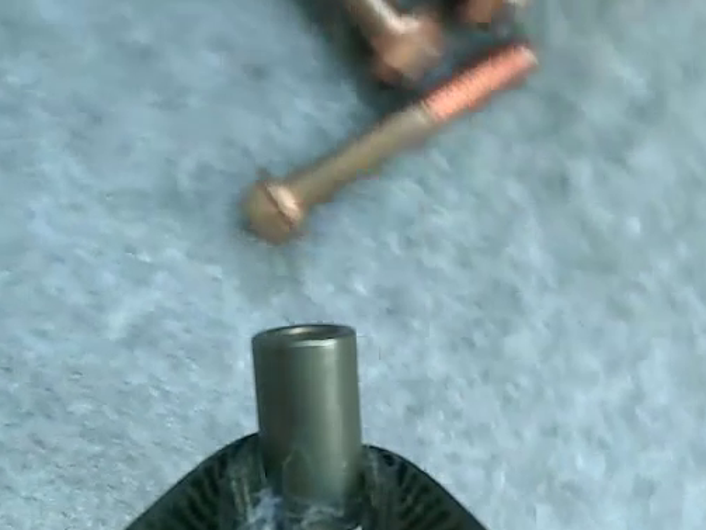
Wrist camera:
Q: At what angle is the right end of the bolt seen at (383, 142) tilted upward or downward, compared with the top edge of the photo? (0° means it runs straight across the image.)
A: up by 32°
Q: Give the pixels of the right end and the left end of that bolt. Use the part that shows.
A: (532, 50) and (248, 225)
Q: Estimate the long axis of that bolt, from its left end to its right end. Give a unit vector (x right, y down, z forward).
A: (0.86, -0.51, 0.01)
